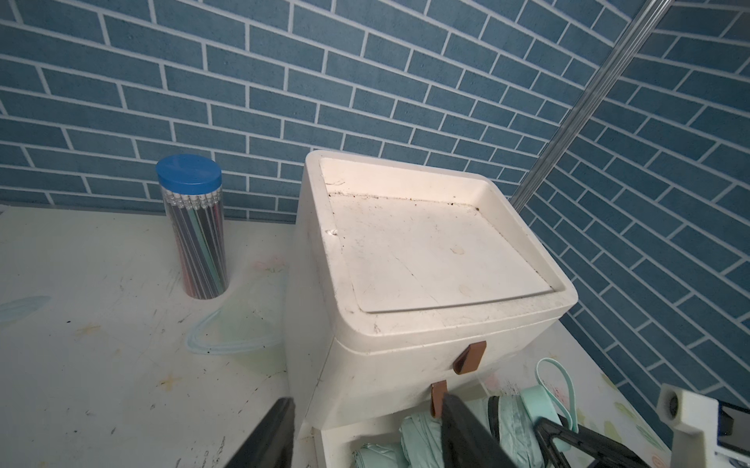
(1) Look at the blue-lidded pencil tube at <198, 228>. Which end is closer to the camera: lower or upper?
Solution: the upper end
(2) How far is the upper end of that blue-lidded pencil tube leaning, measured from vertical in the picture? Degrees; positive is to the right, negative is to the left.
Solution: -8
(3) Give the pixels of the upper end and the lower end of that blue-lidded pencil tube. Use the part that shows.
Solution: <187, 154> and <208, 298>
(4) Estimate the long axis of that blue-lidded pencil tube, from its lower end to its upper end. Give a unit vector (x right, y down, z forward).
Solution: x=0.28, y=-0.78, z=-0.56
